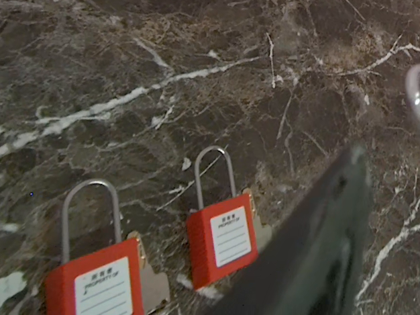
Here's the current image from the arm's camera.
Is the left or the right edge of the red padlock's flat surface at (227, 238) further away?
right
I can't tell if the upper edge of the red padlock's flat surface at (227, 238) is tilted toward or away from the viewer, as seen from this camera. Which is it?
away
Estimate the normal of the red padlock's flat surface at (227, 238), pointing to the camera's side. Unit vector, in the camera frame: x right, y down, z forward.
x=0.50, y=-0.26, z=-0.82
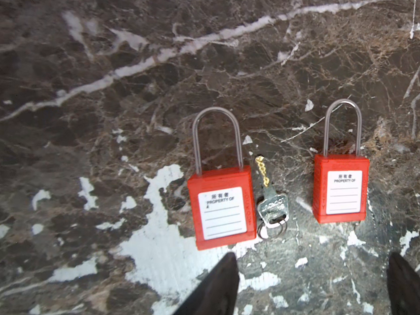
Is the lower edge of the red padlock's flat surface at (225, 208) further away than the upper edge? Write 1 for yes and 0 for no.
1
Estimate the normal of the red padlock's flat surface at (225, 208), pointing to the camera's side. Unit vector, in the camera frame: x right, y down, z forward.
x=-0.18, y=0.18, z=-0.97
